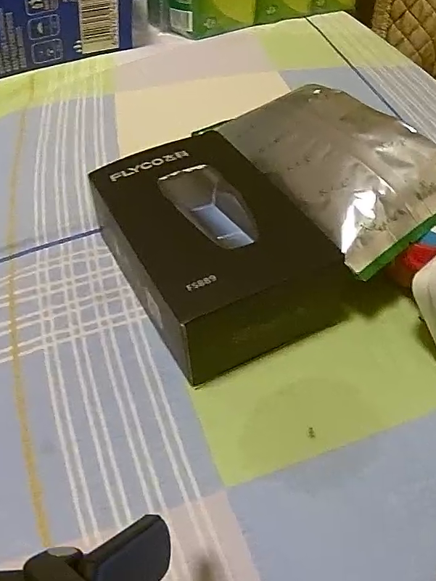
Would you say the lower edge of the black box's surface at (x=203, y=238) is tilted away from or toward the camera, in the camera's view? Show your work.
Normal (right, down, forward): x=-0.03, y=-0.68, z=-0.73
Result: Toward.
